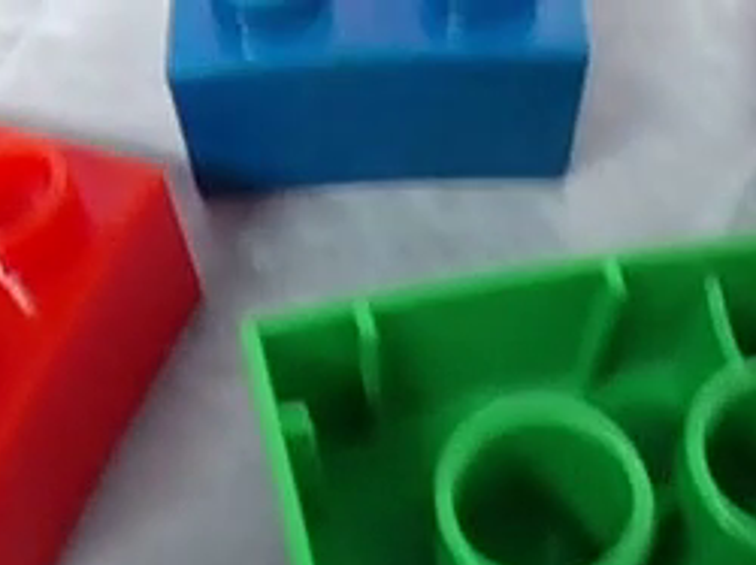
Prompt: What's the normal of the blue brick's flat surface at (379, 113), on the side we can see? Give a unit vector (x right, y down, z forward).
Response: x=0.04, y=0.88, z=-0.47

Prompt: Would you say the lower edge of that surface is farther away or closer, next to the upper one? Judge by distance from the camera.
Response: farther away

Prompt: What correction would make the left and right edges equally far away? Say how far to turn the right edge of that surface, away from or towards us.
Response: turn it 3 degrees towards us

